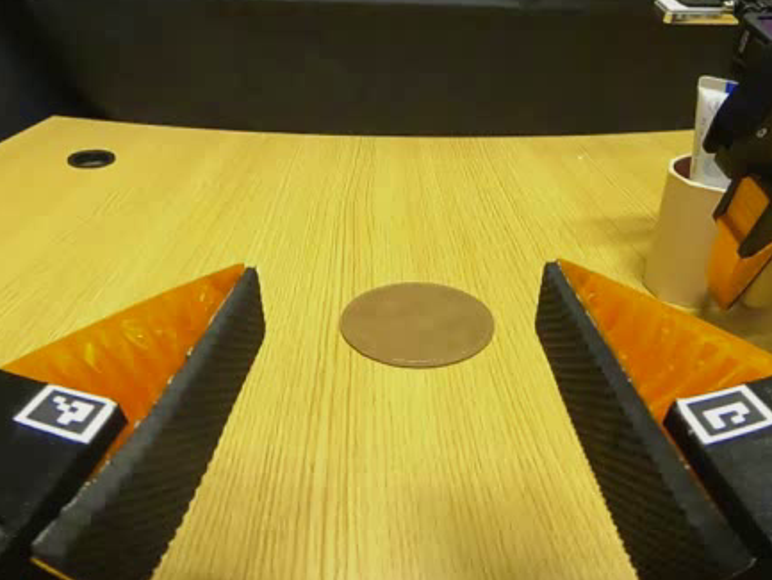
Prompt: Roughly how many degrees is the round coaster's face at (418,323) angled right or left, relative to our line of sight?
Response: 5° right

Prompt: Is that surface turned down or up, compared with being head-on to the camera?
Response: up

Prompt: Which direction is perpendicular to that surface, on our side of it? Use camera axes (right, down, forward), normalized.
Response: [0.03, -0.80, -0.60]

